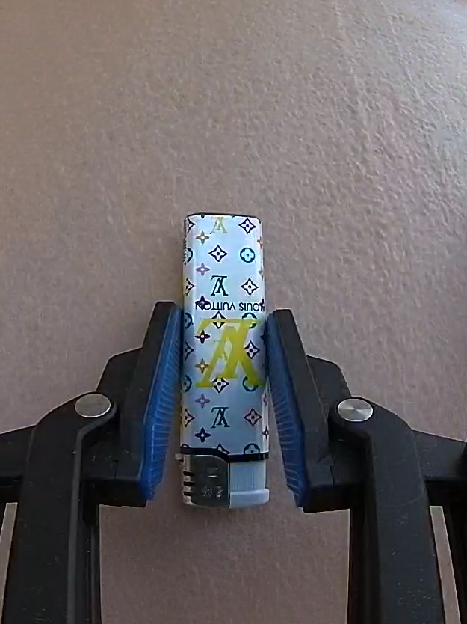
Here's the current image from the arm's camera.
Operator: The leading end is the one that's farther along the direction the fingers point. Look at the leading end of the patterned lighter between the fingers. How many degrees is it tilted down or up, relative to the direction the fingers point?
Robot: Up by 50 degrees.
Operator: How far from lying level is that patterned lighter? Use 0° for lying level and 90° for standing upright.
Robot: 2 degrees.
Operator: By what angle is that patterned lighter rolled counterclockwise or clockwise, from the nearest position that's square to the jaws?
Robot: 0 degrees.
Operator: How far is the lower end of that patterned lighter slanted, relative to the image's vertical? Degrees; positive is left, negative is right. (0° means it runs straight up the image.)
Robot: 0
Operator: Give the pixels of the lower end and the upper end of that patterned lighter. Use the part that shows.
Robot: x=223, y=507 and x=224, y=213
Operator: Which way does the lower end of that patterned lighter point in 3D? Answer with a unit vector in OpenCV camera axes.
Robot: x=0.00, y=0.98, z=-0.18
